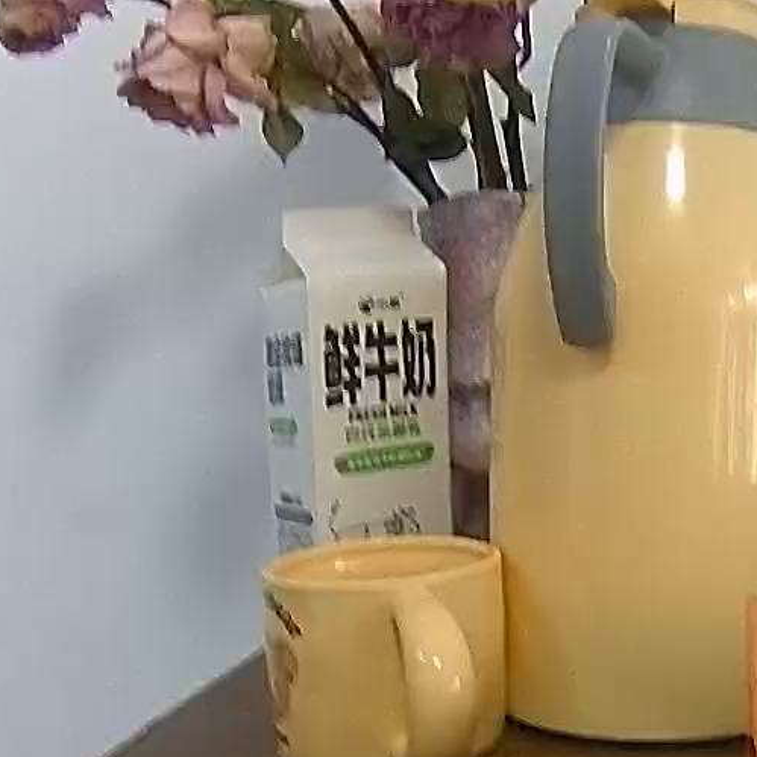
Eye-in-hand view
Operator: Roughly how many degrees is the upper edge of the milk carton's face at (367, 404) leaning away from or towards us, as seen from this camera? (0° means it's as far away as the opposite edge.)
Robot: 0°
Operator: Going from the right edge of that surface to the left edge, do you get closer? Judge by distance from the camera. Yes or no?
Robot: Yes
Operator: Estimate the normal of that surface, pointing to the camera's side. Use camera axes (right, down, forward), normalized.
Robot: [0.38, -0.02, -0.92]
